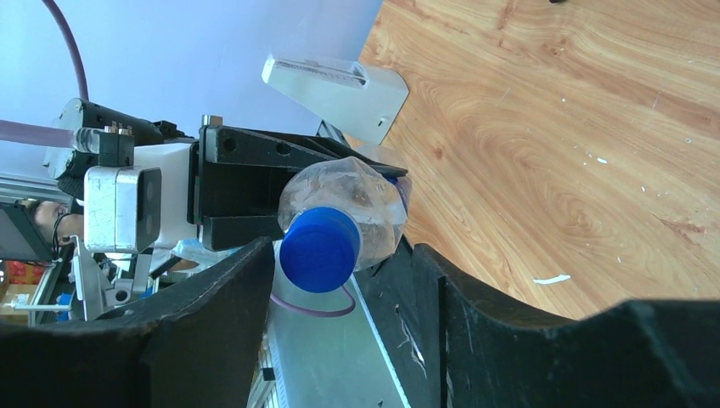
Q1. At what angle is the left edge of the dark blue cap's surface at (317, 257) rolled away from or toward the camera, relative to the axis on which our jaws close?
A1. away from the camera by 3°

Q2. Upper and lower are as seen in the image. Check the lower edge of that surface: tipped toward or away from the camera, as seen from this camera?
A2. away from the camera

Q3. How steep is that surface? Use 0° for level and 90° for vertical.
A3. 60°

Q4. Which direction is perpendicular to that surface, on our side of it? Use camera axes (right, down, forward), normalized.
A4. [-0.06, 0.22, -0.97]

